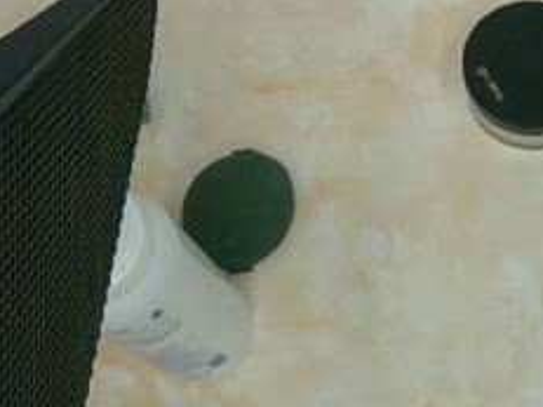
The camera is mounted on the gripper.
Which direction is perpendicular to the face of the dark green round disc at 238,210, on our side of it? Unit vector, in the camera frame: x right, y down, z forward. x=-0.22, y=-0.27, z=-0.94
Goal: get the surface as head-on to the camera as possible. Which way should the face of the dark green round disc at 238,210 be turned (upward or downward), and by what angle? Turn it down by 16 deg
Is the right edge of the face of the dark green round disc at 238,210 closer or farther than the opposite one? Closer
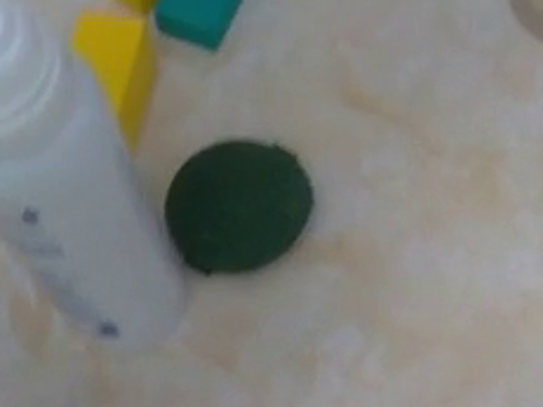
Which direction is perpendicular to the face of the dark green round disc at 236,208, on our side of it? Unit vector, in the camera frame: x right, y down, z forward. x=-0.12, y=-0.45, z=-0.88
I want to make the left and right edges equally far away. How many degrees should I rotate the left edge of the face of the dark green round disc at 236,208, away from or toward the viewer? Turn it toward the viewer by 10 deg
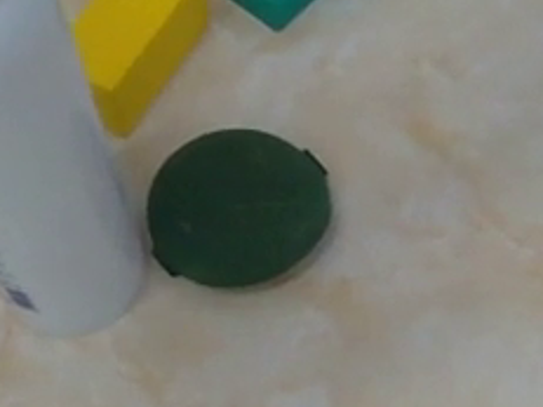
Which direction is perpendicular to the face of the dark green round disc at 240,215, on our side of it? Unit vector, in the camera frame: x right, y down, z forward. x=-0.09, y=-0.48, z=-0.87
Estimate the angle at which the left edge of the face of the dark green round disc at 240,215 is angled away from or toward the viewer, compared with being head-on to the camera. Away by 7 deg
